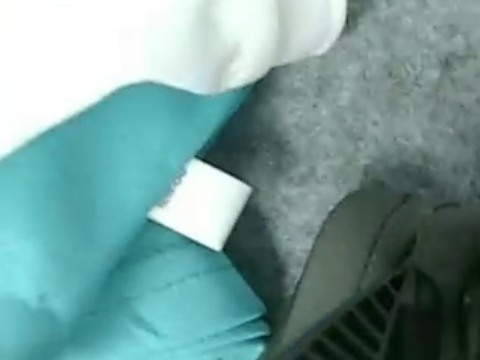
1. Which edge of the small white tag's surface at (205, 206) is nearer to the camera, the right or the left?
the left edge
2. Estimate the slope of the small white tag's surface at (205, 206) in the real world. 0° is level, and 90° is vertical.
40°
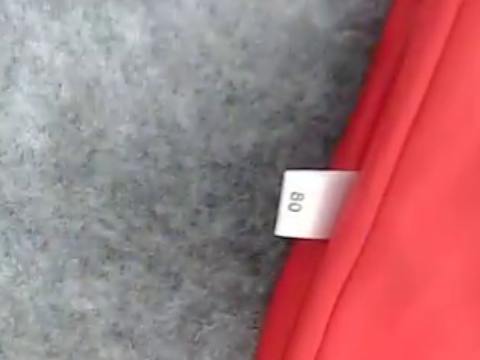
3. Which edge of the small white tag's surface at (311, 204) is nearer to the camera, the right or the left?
the left edge
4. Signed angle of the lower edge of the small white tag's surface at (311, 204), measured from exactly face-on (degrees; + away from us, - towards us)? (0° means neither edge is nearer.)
8
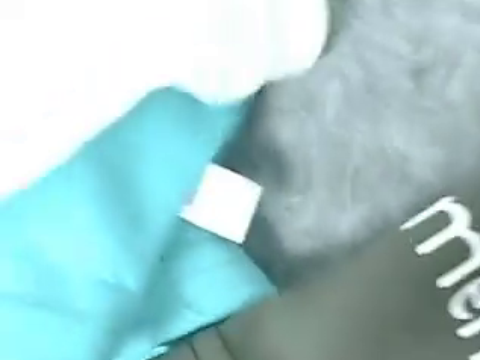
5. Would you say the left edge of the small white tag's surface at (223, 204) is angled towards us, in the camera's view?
yep
